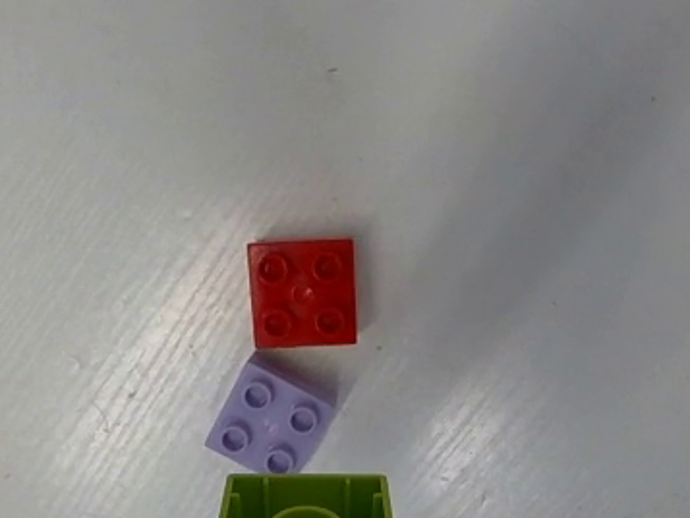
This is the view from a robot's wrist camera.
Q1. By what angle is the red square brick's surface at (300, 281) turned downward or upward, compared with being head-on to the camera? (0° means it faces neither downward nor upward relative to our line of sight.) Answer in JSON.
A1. {"direction": "down", "degrees": 4}

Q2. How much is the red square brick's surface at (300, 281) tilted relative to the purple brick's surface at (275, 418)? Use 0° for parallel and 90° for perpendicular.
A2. 2°.

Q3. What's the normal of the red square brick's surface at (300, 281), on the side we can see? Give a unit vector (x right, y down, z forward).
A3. x=0.03, y=0.04, z=-1.00

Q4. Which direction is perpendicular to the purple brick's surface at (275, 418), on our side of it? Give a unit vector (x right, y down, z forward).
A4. x=-0.01, y=0.03, z=-1.00

